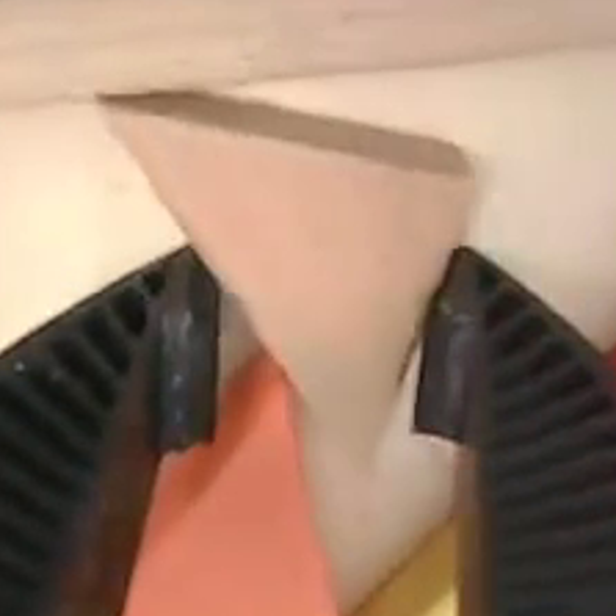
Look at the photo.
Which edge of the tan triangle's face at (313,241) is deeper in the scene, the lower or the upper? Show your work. Normal (right, down, forward): x=0.18, y=0.50, z=-0.84
Result: The lower edge.
